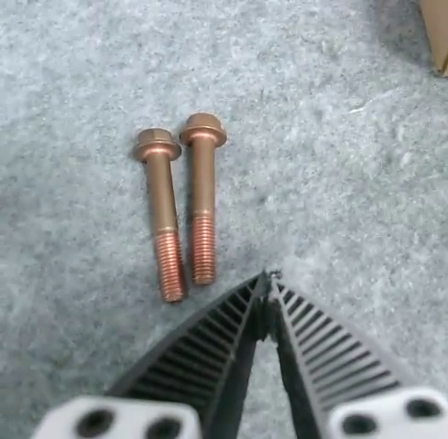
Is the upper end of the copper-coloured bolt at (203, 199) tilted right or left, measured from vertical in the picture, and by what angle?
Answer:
0 deg
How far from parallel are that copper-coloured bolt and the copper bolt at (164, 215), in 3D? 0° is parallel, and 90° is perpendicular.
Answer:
8 deg
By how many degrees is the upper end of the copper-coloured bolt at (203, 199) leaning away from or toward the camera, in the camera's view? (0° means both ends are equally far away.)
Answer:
away by 20 deg
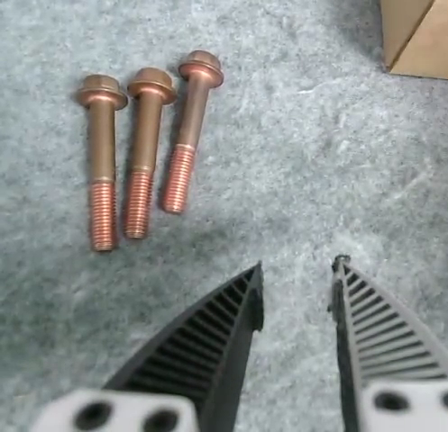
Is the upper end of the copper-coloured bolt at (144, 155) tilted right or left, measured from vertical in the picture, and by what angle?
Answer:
right by 7 deg
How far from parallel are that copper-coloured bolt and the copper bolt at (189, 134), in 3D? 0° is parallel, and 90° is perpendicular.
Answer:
7 deg
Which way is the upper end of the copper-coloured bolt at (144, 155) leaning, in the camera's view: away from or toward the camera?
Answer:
away
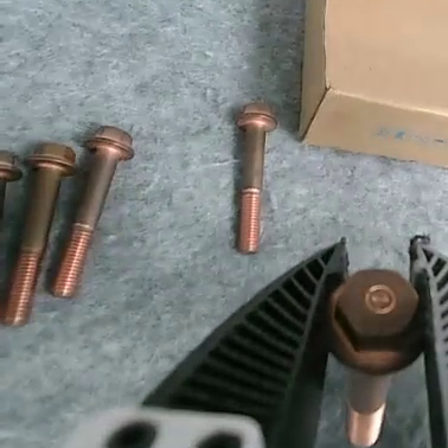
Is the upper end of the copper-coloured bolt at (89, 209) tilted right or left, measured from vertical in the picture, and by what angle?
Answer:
right by 18 deg
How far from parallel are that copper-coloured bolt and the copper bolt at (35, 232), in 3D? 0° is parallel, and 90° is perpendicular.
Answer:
6 deg
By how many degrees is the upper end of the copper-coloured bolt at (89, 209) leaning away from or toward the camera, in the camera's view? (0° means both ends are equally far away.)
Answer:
away by 14 deg
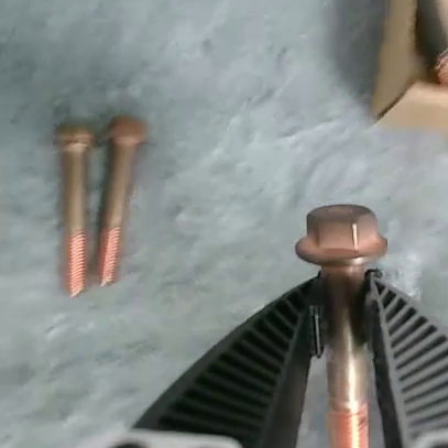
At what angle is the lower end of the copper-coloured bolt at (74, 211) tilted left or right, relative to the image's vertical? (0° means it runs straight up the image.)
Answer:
right by 1 deg
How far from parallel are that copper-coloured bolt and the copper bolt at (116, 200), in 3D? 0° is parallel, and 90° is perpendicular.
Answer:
8 deg
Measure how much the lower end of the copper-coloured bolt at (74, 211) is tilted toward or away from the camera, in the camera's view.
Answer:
away by 2 deg
